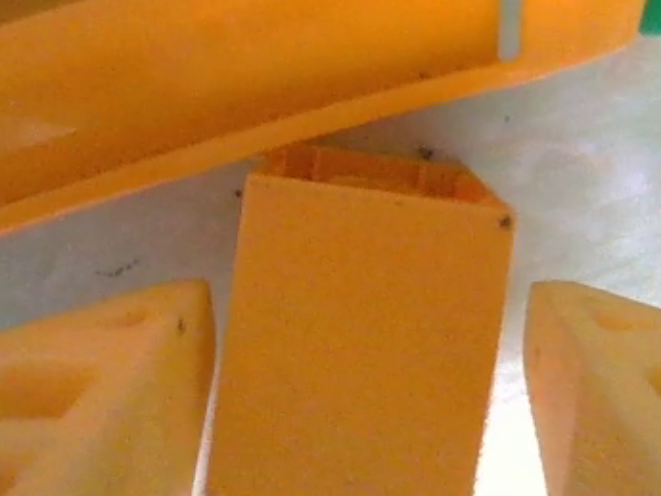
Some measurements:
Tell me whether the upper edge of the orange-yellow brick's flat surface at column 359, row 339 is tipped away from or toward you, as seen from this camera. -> toward
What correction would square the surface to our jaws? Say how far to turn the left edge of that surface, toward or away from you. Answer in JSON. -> {"turn": "away", "degrees": 2}
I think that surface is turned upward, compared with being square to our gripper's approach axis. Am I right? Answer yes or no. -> yes
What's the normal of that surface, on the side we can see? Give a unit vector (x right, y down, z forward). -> (-0.02, 0.24, -0.97)
